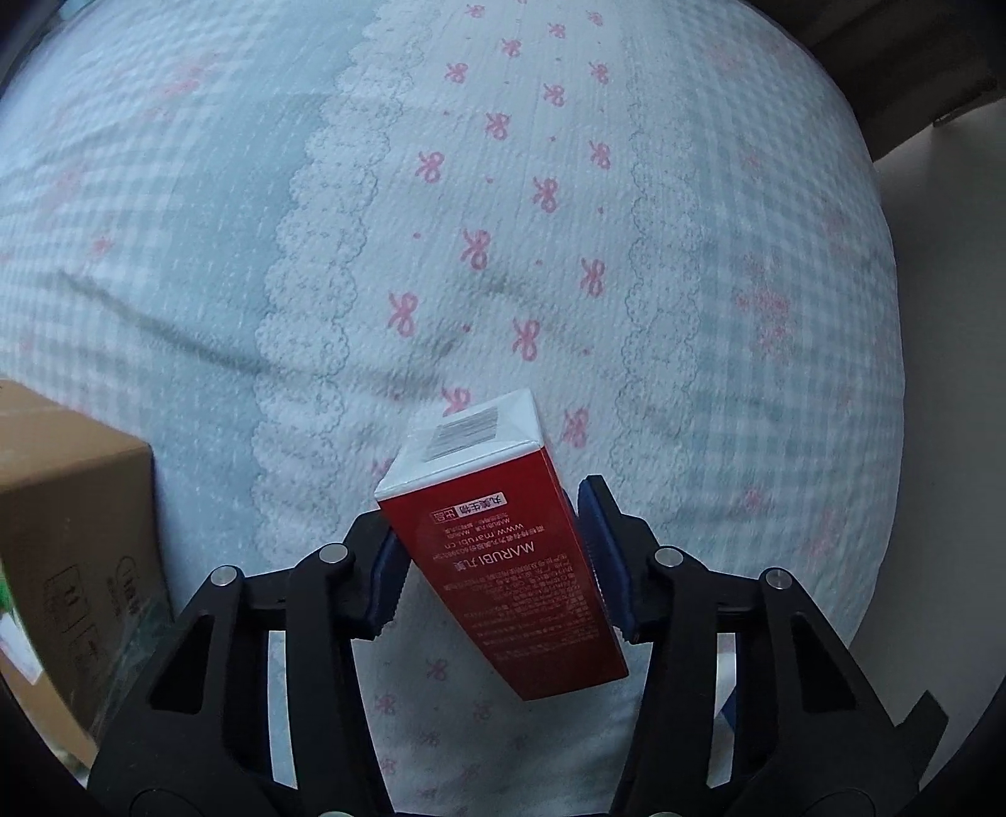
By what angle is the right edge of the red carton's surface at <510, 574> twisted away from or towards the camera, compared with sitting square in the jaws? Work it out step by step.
Normal (right, down, forward): [-0.02, 0.26, -0.97]
Line between the fingertips: [1.00, 0.01, 0.01]
Result: towards by 2 degrees

